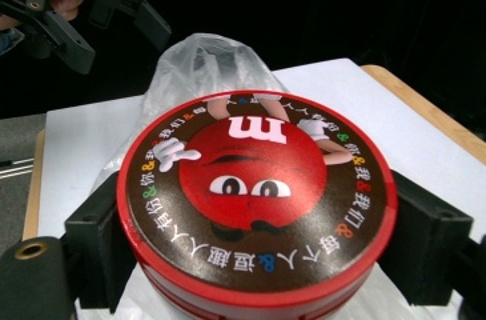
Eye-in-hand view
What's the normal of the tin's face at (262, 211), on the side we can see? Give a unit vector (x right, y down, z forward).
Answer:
(0.04, -0.68, -0.74)
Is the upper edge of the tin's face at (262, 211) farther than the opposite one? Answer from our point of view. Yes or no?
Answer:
yes
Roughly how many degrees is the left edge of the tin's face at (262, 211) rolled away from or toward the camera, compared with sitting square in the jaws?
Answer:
1 degree away from the camera
